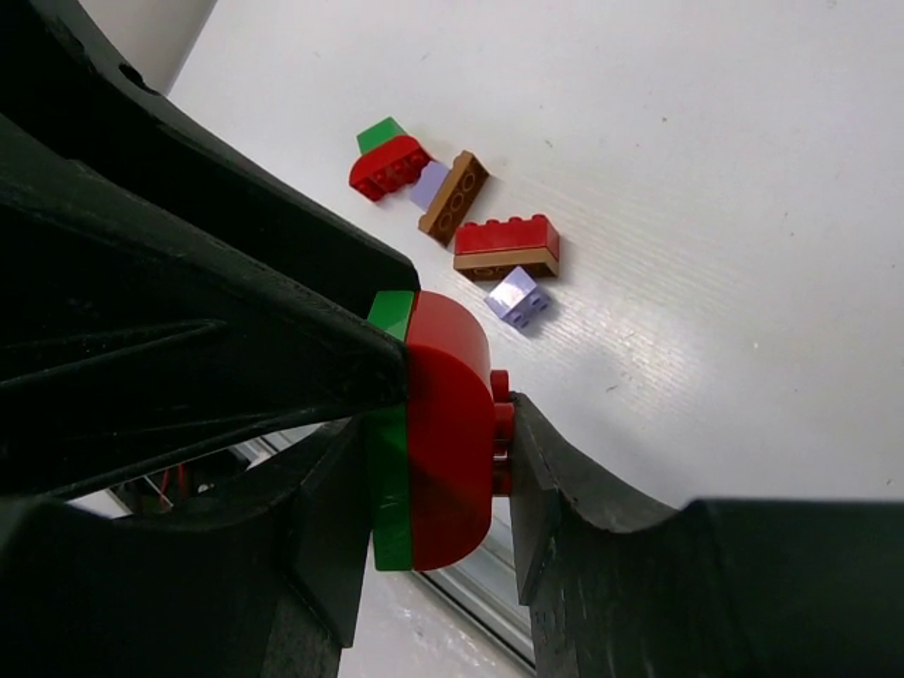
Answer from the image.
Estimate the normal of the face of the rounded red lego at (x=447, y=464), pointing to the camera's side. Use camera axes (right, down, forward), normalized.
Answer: [0.02, 0.40, -0.91]
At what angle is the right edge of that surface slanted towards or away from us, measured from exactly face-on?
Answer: Away from us by 1°.
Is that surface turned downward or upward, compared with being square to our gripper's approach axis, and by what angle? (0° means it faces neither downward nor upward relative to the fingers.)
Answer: Upward by 26°.
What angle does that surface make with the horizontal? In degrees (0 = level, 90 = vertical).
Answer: 43°.
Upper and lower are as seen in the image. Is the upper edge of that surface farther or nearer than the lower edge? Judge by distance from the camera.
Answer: Nearer.
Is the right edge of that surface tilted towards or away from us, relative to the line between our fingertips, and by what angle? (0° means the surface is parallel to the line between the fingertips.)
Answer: Away from us by 3°.
